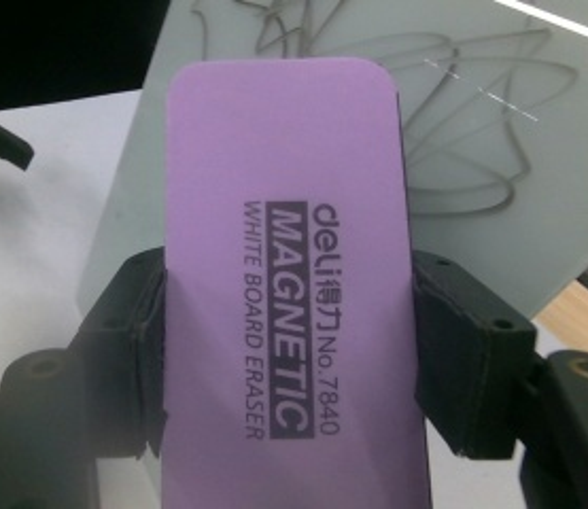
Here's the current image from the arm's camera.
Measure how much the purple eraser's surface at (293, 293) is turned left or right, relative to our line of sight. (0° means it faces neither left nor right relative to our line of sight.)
right by 2 deg
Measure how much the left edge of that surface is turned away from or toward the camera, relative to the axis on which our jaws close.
away by 5 deg
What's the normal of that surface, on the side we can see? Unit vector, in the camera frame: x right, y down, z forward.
x=0.04, y=-0.09, z=-1.00
